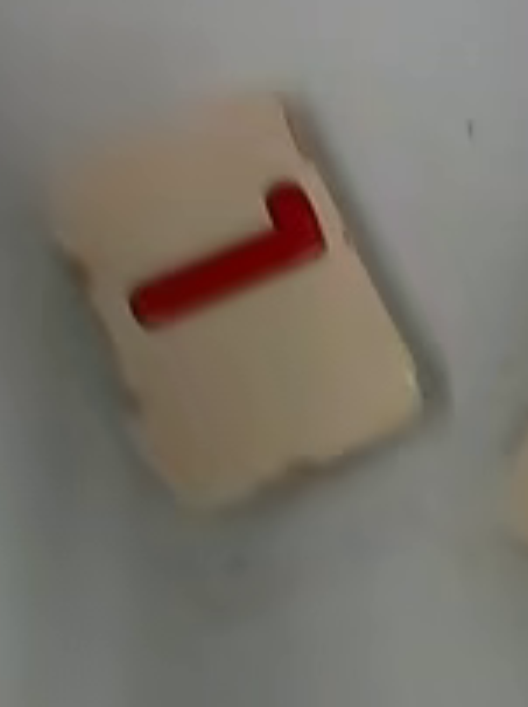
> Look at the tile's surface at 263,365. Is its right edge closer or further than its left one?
Further
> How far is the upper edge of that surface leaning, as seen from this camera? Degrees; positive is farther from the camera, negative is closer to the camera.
-3
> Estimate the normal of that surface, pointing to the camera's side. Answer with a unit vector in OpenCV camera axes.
x=0.23, y=0.04, z=-0.97
